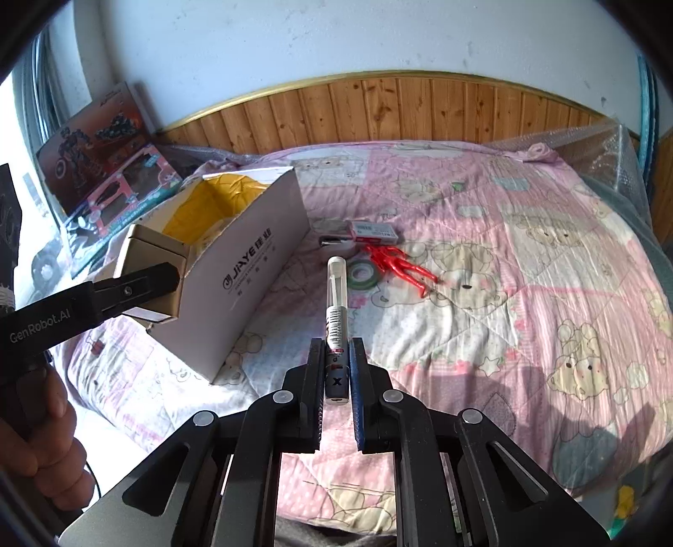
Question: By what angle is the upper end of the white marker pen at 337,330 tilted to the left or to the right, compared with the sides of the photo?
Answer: 0 degrees.

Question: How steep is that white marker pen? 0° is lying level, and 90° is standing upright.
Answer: 1 degree.

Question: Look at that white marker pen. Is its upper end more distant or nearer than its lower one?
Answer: More distant.

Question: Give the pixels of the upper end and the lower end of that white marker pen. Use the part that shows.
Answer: 337,256 and 338,404

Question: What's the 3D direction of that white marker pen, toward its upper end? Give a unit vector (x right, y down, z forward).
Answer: x=0.00, y=-0.71, z=0.71

